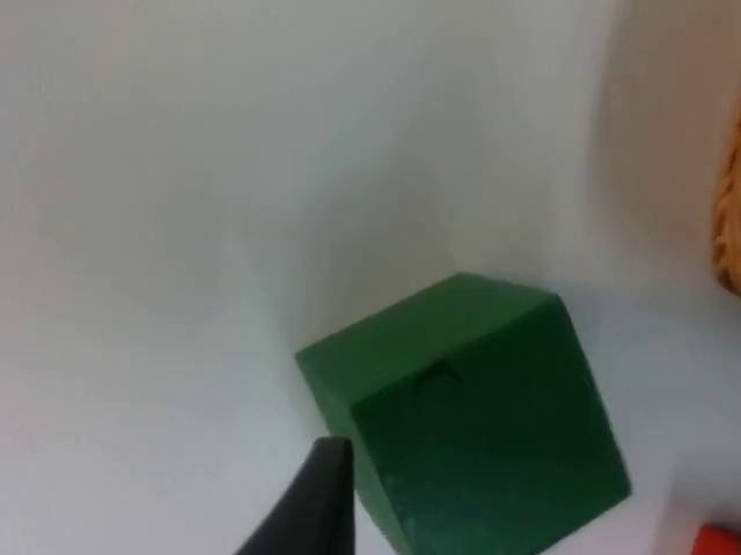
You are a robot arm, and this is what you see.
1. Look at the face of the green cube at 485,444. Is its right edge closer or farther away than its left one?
Farther away.
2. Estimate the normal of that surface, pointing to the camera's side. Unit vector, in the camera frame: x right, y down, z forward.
x=0.29, y=0.06, z=-0.96
